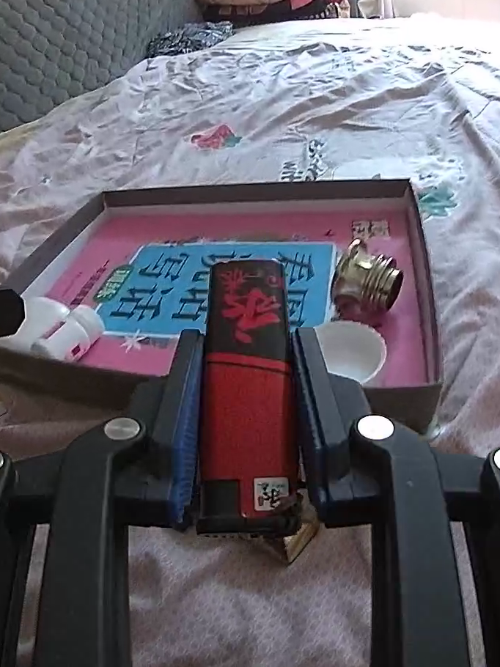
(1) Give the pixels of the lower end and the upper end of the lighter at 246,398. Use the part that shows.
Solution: 247,537 and 245,258
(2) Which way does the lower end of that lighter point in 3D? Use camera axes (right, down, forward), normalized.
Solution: [0.01, 0.81, -0.58]
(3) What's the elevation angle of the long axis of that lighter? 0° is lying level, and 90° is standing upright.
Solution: 9 degrees
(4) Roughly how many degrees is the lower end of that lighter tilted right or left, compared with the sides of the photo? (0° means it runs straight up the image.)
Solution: 1 degree right
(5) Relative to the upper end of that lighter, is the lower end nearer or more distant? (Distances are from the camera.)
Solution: nearer
